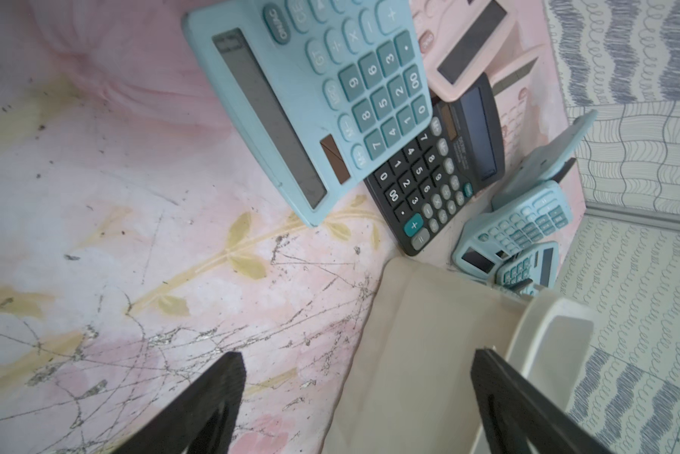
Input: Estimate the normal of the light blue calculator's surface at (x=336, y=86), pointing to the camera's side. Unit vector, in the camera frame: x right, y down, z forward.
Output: (0.46, 0.30, -0.83)
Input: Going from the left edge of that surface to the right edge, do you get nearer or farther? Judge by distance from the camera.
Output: Farther.
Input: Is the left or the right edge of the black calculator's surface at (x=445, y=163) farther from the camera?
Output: Right.
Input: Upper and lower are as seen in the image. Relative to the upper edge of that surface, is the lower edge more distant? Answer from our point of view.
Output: Yes.
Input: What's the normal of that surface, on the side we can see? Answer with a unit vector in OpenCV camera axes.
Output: (0.43, 0.33, -0.84)
